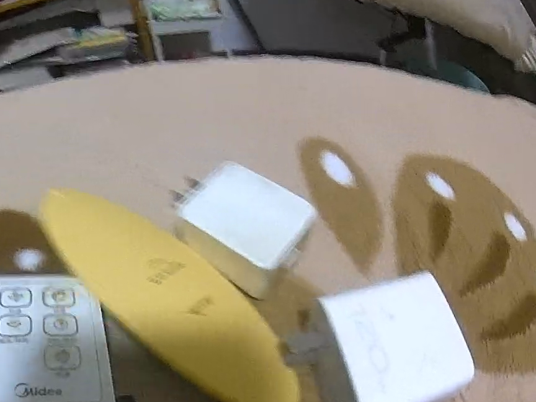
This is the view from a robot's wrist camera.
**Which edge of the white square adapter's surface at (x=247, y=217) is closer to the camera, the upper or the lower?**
The lower edge

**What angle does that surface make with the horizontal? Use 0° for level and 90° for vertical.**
3 degrees

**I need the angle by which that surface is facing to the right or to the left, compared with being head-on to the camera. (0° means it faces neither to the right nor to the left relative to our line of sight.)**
To the right by 5 degrees

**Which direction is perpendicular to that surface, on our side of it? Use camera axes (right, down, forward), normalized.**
x=0.10, y=-0.71, z=-0.70

